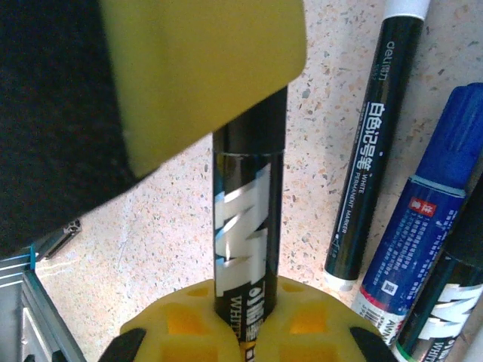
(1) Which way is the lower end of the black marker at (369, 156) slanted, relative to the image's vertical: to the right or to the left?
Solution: Left.
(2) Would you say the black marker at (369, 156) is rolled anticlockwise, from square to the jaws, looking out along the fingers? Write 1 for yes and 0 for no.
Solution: 0
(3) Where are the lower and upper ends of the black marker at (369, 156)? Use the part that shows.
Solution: (333, 288) and (409, 0)
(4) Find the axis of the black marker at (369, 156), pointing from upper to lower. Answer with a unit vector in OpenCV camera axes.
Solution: [-0.17, 0.96, 0.21]
